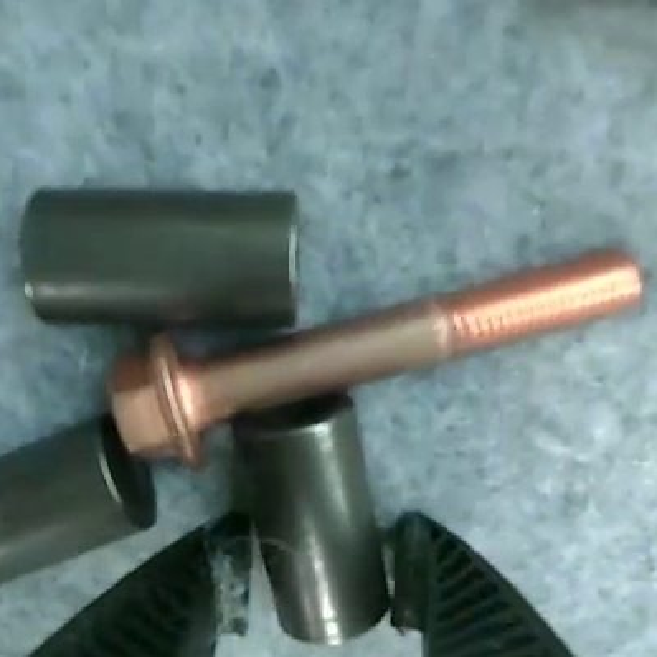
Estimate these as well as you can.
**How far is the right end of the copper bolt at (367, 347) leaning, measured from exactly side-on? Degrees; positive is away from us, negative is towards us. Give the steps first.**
Ends: right (640, 272); left (114, 418)
Axis, left to right (right, down, forward): (0.96, -0.26, 0.10)
Result: 10

